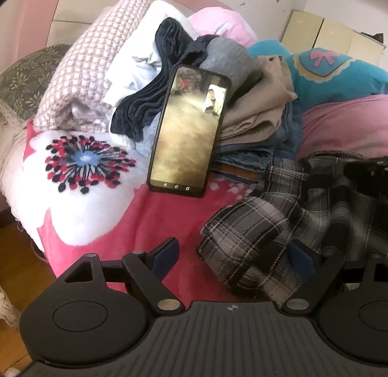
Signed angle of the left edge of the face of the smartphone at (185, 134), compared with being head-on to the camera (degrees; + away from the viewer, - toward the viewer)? -9
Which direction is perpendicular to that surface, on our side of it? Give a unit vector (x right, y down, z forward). (0.19, 0.20, -0.96)
